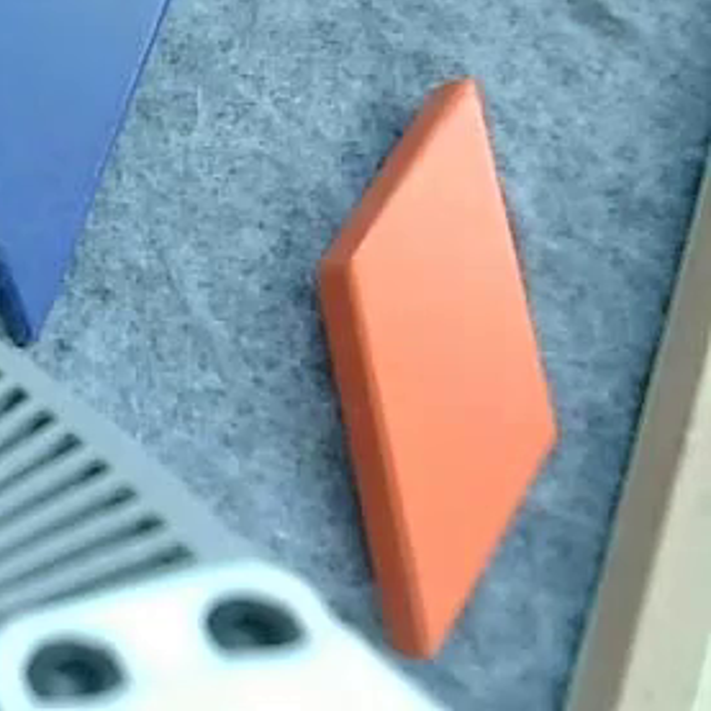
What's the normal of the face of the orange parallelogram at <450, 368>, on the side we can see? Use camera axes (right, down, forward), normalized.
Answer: x=0.52, y=-0.03, z=-0.86
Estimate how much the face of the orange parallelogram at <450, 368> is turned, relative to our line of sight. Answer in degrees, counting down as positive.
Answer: -2
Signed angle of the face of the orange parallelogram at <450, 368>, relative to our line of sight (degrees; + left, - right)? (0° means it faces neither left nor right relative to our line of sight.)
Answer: -35
